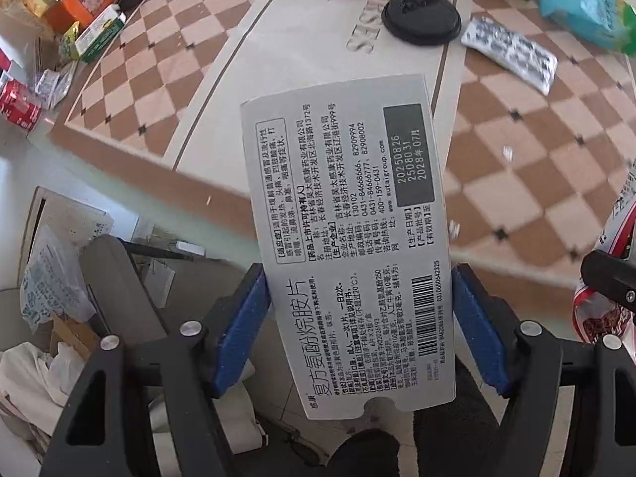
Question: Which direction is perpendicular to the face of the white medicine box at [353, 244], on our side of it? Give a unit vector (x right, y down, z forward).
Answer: (-0.12, 0.23, -0.97)

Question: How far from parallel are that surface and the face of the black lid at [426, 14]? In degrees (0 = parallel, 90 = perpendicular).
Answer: 17 degrees.

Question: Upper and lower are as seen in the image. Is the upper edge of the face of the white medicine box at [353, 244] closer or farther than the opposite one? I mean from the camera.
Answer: Closer.

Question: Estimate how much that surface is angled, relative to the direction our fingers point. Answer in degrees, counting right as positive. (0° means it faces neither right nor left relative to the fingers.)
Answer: 0

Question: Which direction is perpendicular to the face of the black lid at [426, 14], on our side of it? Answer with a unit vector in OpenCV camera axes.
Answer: (-0.17, -0.06, -0.98)

